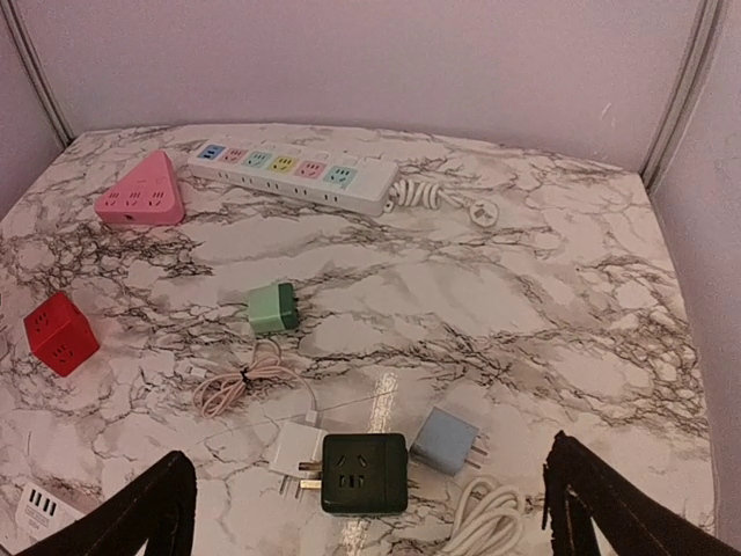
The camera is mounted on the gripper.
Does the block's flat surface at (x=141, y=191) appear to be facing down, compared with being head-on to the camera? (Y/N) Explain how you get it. Normal (right, down, forward): x=-0.05, y=-0.45, z=-0.89
Result: N
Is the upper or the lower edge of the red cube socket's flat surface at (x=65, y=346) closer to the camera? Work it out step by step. Normal (right, down, forward): x=0.72, y=0.53, z=-0.46
Result: upper
